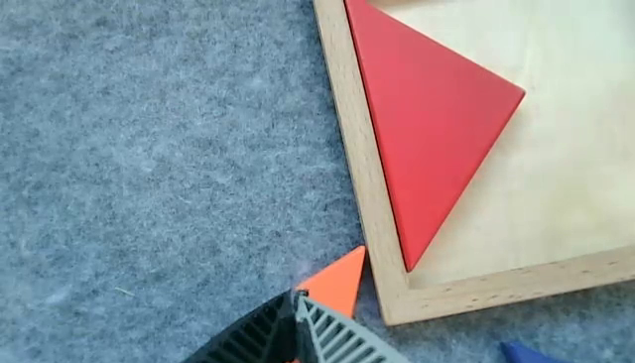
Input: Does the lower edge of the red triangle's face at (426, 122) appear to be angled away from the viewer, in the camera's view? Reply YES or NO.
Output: NO
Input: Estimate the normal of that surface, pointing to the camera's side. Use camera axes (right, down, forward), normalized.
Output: [-0.07, -0.30, -0.95]
